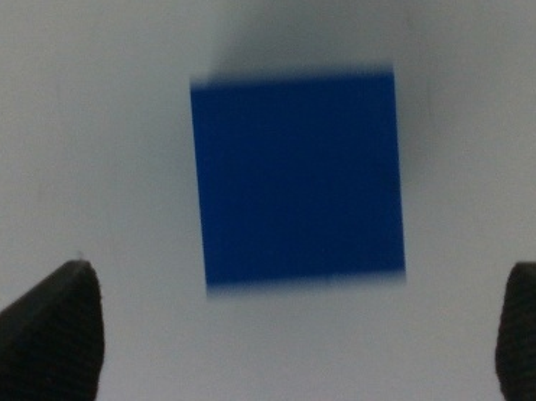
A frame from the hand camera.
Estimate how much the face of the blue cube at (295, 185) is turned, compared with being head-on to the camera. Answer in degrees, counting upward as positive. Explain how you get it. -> Normal (right, down, forward): (0.03, 0.10, -0.99)
Result: -5
